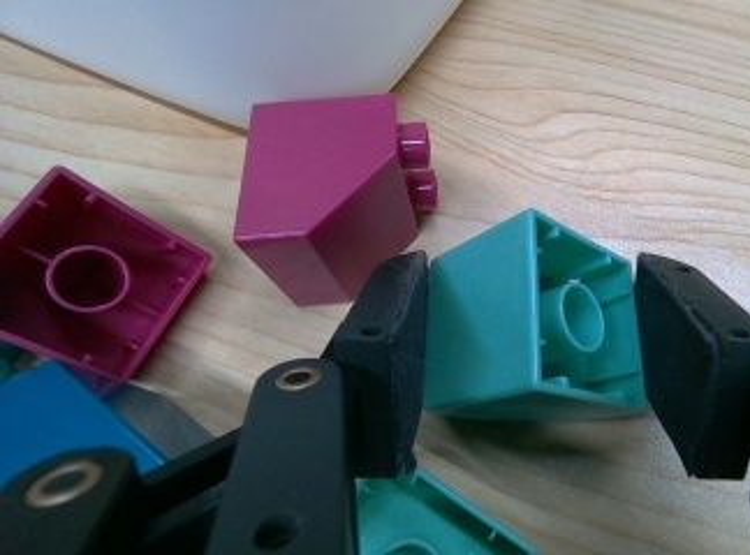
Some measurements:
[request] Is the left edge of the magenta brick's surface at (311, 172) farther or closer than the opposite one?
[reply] farther
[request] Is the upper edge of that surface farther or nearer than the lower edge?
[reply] farther
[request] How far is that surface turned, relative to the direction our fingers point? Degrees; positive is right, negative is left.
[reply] 2
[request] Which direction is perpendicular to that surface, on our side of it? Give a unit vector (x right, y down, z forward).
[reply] [-0.18, -0.40, -0.90]
